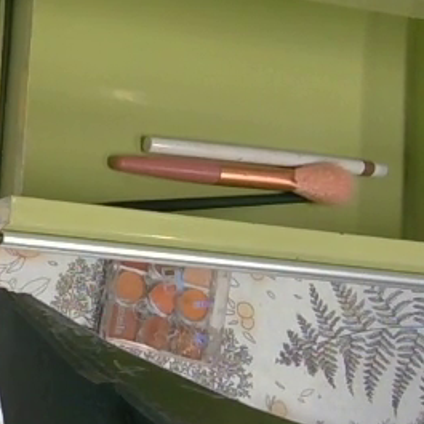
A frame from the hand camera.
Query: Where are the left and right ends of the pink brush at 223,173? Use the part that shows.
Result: 109,161 and 355,186
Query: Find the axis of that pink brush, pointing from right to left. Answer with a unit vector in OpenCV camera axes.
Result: x=-0.84, y=-0.09, z=-0.54
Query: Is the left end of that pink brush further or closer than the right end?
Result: Closer
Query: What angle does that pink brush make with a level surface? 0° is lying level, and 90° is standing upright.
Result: 3°
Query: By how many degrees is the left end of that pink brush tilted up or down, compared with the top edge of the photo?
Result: 6° up
